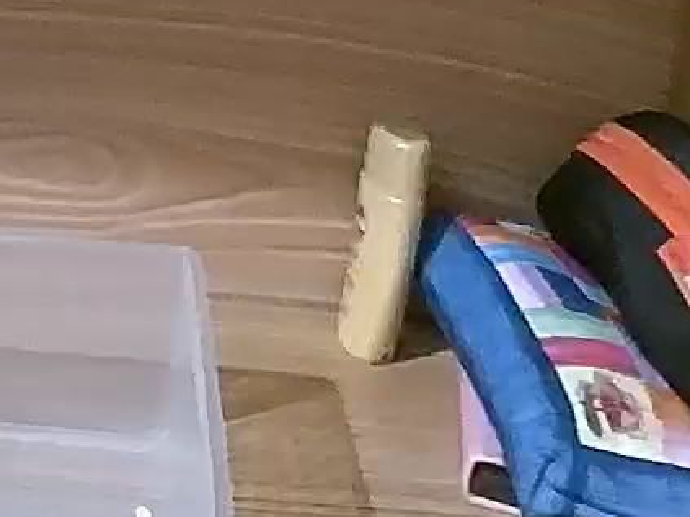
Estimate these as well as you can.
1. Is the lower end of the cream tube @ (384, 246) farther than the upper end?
yes
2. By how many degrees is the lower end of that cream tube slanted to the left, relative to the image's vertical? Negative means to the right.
10
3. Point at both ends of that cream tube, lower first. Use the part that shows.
(361, 363) and (403, 130)
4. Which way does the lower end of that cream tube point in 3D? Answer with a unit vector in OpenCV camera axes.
x=-0.18, y=0.91, z=0.38
